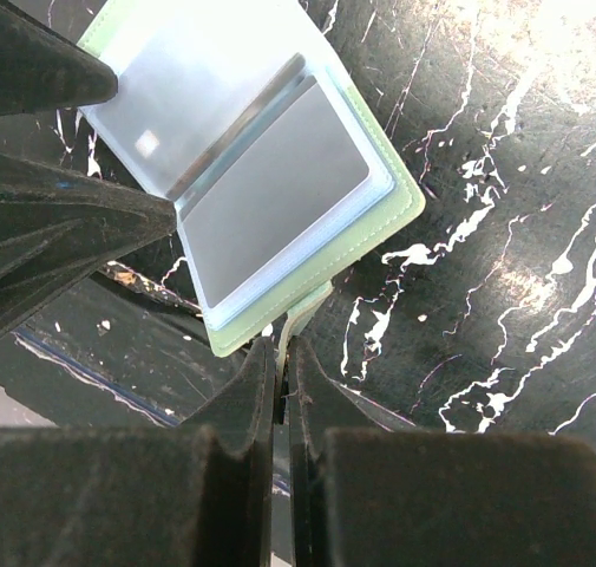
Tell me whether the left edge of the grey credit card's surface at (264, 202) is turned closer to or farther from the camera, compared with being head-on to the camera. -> Farther
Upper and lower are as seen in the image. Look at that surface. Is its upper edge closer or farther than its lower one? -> Farther
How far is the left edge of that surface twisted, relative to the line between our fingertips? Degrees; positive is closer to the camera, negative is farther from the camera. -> -39
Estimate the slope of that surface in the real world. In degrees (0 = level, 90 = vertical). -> 36 degrees
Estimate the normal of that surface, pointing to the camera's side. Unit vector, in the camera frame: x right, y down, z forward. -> [-0.61, -0.13, -0.78]
